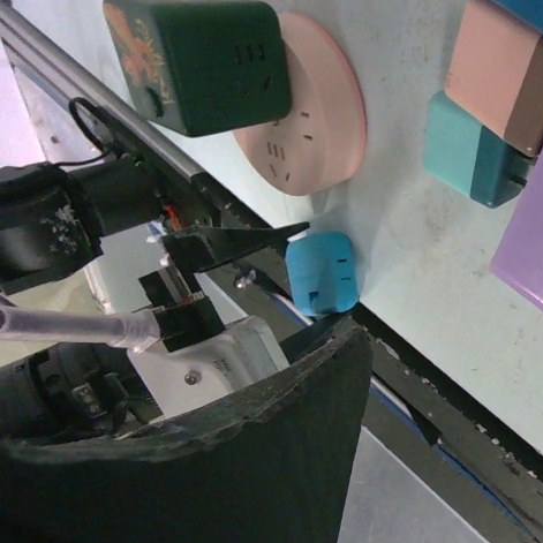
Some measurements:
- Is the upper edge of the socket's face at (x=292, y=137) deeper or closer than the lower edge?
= Closer.
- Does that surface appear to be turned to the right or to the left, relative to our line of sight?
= Left.
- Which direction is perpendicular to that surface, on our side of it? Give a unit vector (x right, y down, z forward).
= x=-0.80, y=0.44, z=-0.42
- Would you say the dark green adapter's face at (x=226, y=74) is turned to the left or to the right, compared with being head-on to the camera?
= Right.
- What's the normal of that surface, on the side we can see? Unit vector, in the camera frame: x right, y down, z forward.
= x=0.53, y=0.37, z=-0.77
